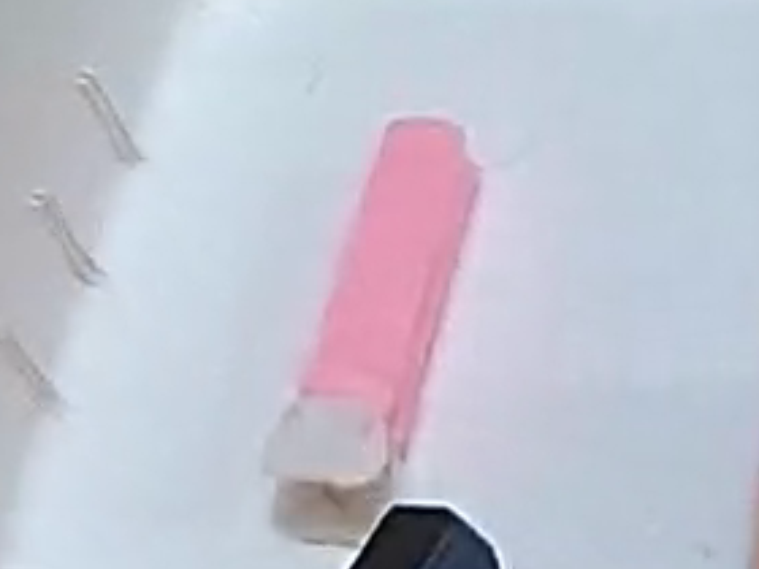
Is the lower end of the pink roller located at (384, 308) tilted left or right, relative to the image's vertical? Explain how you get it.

Ends: lower (329, 496); upper (445, 121)
Result: Left.

